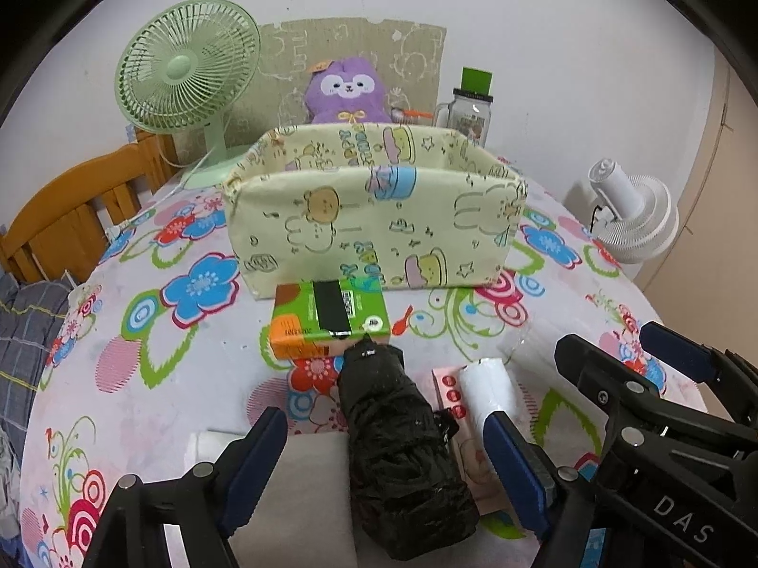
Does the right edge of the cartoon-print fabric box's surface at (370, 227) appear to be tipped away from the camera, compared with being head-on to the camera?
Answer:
yes
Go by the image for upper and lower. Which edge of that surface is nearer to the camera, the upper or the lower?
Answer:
upper
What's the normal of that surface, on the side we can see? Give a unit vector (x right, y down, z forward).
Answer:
(0.15, 0.67, -0.73)
